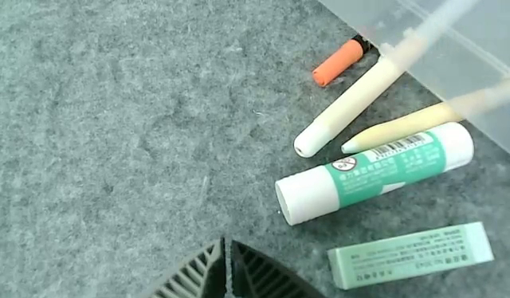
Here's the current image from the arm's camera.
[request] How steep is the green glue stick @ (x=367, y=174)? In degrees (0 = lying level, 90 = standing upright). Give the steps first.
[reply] Ends: right (x=471, y=138); left (x=279, y=205)
Axis, left to right (right, down, forward): x=0.94, y=-0.31, z=0.11
Up: x=-0.01, y=-0.37, z=-0.93
Result: 0°.
